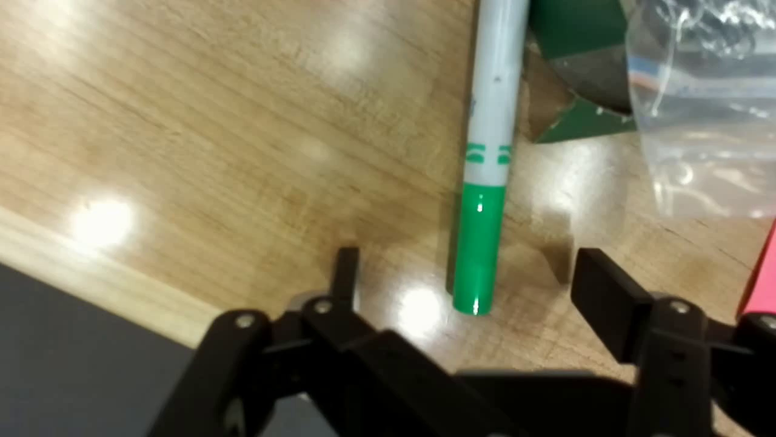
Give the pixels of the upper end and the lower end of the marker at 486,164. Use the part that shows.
505,0 and 468,313
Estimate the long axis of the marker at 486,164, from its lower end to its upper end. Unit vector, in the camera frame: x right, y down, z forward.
[0.06, -0.96, -0.26]
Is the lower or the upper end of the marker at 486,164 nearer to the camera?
upper
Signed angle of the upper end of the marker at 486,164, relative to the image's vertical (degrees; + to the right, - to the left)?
7
